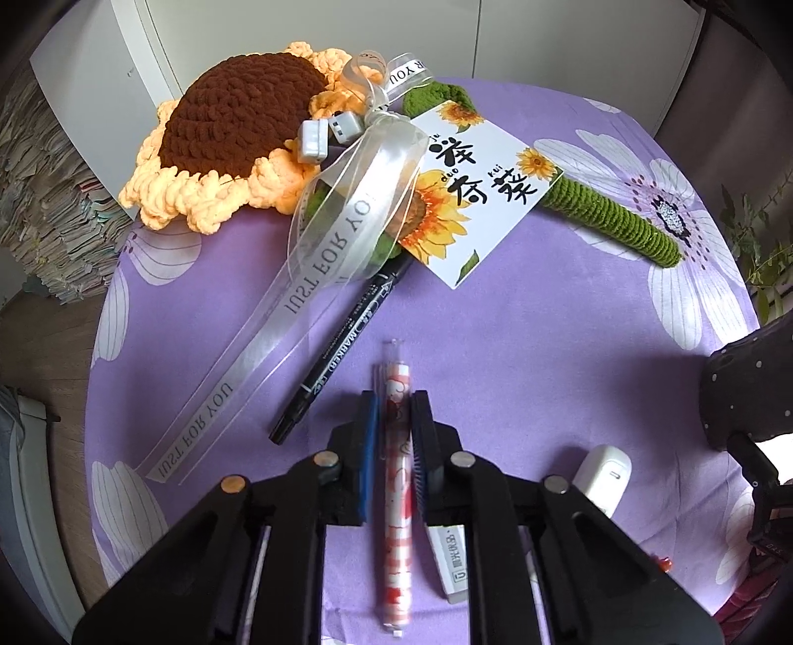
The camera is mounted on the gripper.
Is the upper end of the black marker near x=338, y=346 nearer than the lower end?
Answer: no
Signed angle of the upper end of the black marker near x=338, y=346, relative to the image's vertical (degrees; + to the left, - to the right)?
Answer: -34
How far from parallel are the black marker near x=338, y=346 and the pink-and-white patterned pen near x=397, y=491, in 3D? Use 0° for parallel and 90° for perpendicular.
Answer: 32°
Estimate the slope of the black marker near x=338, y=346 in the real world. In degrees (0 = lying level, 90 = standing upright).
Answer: 1°
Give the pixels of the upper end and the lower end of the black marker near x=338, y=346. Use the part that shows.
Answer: x=405, y=251 and x=275, y=444
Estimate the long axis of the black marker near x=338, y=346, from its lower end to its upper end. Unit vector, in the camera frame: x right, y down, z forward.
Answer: x=0.52, y=-0.80, z=0.30
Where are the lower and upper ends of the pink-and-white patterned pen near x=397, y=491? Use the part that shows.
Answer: x=399, y=637 and x=396, y=341
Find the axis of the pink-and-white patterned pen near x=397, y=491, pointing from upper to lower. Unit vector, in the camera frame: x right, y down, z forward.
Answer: x=0.01, y=0.93, z=-0.37
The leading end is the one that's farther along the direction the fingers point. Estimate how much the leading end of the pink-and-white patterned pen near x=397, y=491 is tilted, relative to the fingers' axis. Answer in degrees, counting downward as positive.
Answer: -54
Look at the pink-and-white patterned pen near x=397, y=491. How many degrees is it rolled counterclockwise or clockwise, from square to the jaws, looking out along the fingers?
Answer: 1° counterclockwise
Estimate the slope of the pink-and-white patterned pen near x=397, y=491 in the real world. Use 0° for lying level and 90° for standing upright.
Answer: 1°
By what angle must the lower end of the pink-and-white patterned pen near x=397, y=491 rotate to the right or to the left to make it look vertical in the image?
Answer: turn it 1° to the left
